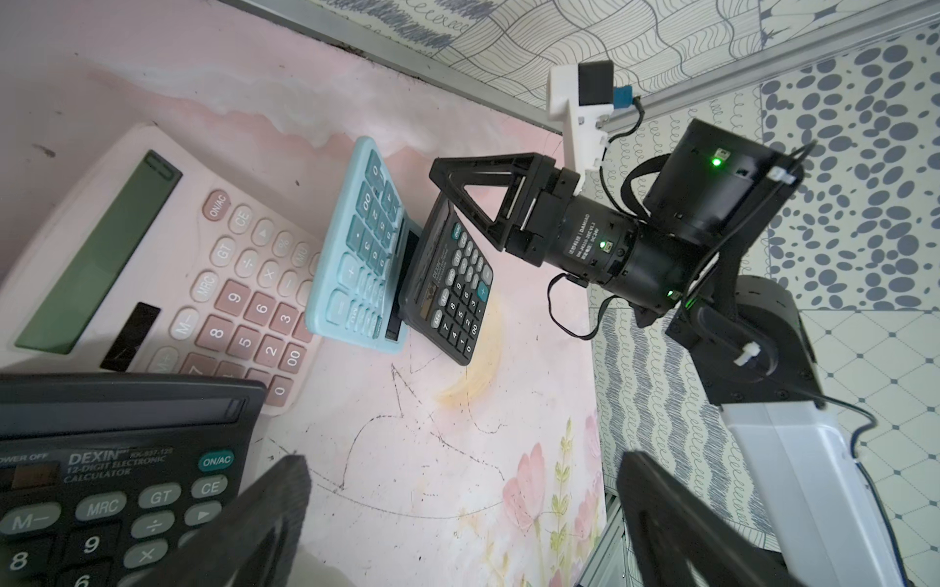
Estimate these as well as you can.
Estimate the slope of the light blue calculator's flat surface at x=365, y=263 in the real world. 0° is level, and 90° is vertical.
39°
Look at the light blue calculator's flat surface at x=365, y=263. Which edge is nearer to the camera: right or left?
the left edge
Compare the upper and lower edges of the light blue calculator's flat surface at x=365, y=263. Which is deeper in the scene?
the lower edge
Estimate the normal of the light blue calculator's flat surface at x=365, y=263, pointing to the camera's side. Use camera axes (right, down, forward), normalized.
x=0.98, y=0.17, z=-0.09
